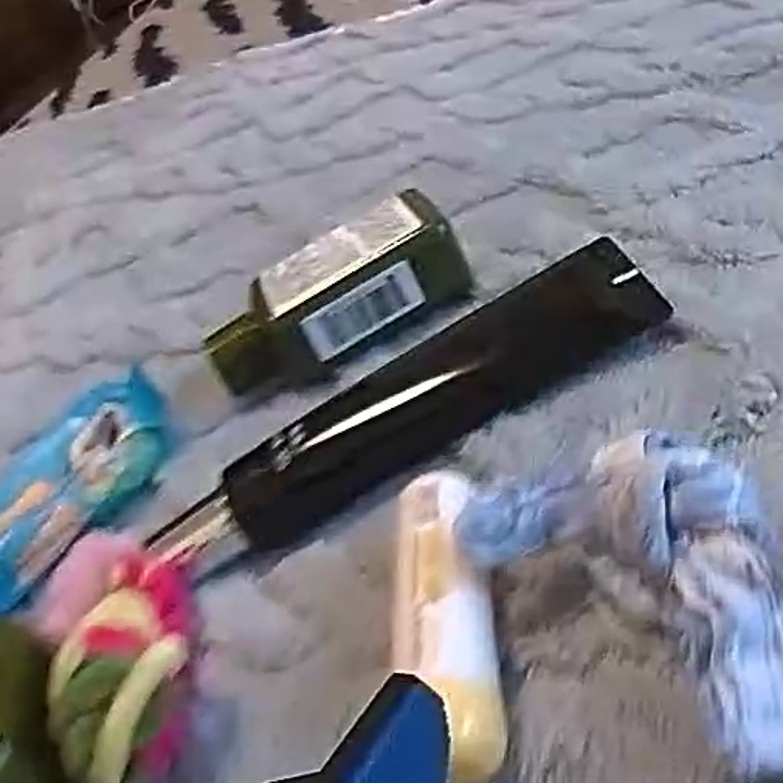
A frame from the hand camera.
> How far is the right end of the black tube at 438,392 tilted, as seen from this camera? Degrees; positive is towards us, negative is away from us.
-4
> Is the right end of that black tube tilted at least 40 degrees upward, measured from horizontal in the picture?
no
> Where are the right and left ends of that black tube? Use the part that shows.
649,268 and 233,523
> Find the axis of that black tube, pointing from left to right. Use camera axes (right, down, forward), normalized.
[0.86, -0.51, 0.03]
